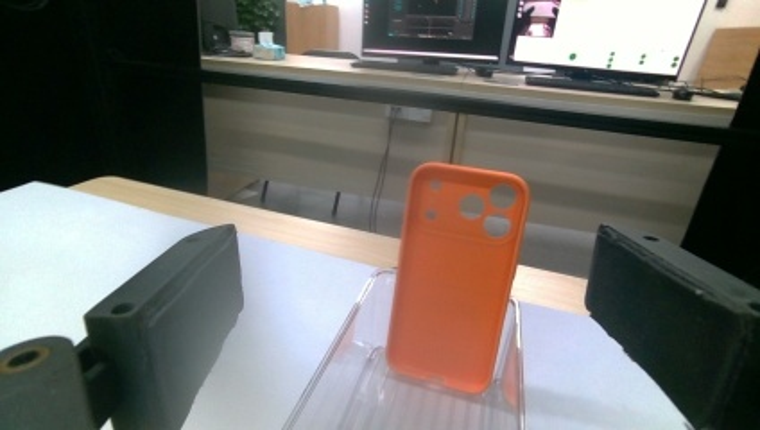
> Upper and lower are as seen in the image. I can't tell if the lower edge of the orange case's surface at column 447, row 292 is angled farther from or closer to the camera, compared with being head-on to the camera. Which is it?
farther
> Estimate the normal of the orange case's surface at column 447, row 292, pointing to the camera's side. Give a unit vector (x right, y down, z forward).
x=-0.24, y=0.18, z=-0.96
